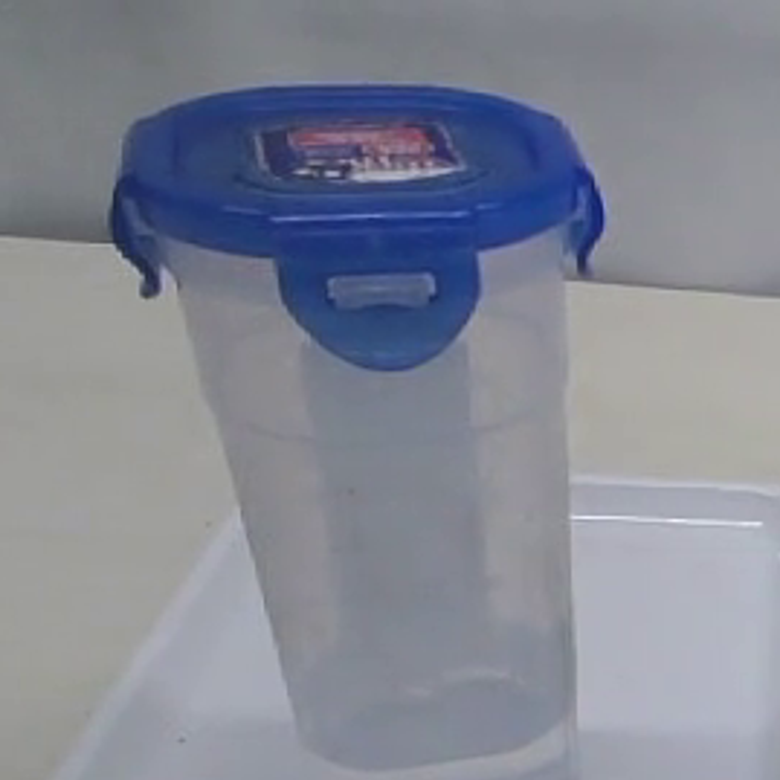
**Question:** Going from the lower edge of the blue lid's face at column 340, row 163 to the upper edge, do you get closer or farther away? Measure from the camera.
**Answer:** farther away

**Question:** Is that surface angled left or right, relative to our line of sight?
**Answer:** left

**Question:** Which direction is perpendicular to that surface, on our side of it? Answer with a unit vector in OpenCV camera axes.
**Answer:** (-0.10, -0.89, -0.44)

